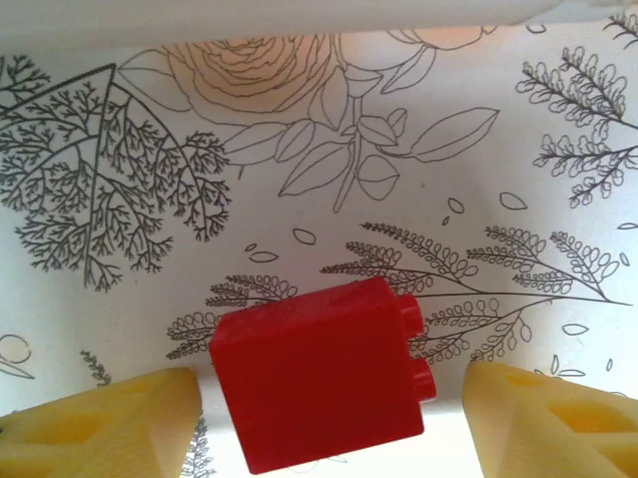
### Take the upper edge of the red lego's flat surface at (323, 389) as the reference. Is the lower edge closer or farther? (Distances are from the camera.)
farther

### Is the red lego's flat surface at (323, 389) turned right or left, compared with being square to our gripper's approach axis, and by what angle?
2° right

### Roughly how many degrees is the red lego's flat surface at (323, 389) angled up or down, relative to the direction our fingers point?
16° up

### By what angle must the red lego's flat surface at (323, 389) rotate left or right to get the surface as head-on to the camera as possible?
turn it 2° left

